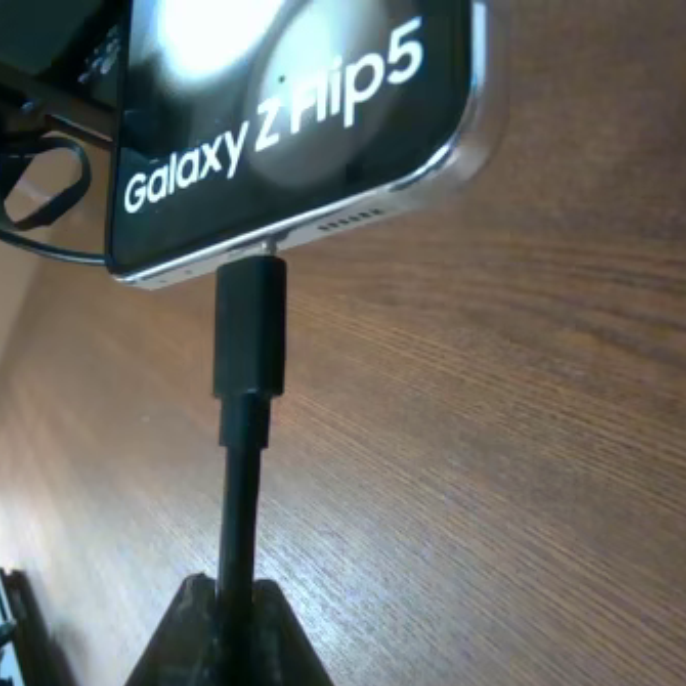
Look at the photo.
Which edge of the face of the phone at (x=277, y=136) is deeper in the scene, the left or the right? left
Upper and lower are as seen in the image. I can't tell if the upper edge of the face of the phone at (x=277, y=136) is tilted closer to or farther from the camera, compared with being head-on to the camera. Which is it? farther
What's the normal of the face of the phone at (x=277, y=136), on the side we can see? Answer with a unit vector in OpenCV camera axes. (-0.60, -0.15, -0.78)
